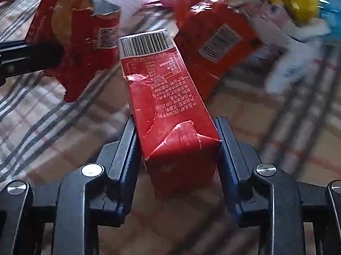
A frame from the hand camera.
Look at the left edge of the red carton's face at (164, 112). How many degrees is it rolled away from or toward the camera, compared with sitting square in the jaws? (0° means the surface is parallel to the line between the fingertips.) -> Away from the camera by 4°
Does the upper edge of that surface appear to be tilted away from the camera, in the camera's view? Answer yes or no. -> Yes
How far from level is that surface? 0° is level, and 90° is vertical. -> 10°
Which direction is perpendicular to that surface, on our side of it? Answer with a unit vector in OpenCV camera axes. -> (-0.08, -0.58, -0.81)
